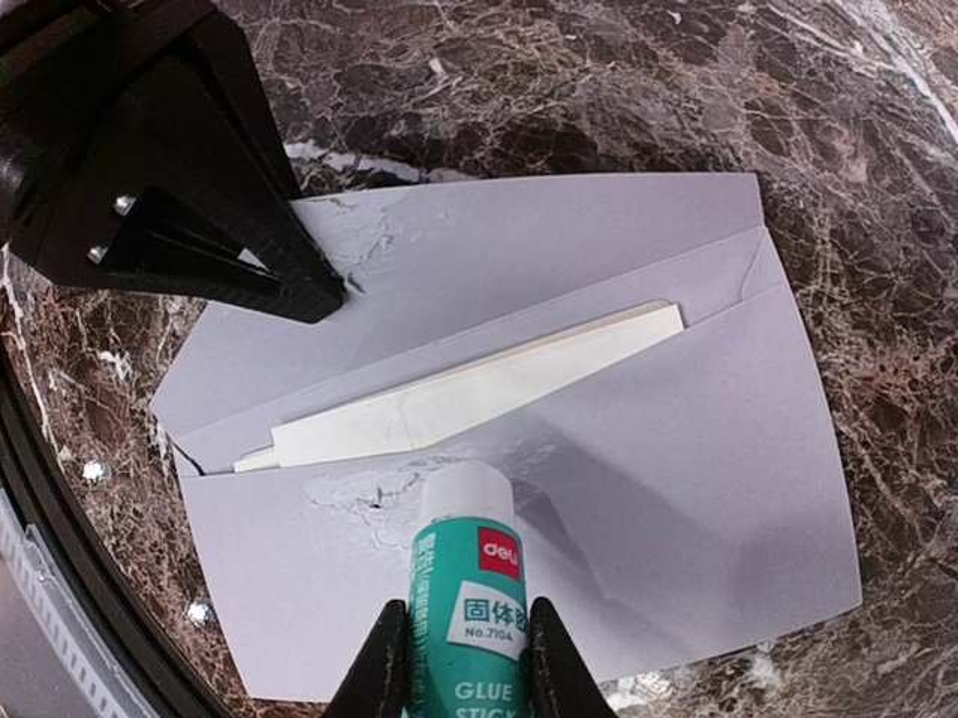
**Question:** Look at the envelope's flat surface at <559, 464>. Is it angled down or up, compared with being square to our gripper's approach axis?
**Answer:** up

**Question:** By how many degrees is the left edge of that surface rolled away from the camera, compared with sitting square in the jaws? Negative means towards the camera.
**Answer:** 16

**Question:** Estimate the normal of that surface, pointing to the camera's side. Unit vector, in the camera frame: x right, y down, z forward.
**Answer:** (-0.26, -0.01, -0.97)

